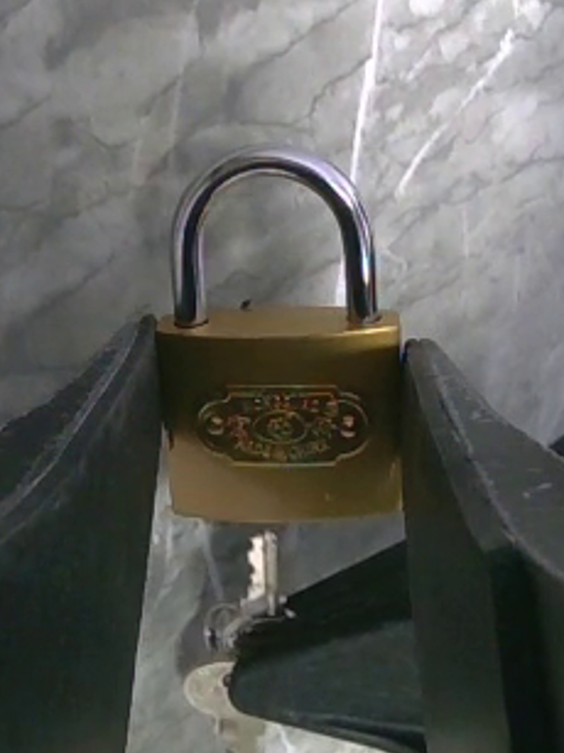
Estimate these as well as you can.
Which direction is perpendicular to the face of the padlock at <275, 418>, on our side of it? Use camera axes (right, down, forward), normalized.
x=-0.06, y=0.48, z=-0.88
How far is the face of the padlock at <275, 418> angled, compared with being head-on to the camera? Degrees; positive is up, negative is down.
-31
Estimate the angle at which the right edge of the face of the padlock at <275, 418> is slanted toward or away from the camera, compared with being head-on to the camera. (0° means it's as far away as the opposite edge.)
4 deg toward the camera.
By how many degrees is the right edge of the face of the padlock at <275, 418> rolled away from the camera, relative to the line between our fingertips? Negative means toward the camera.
0
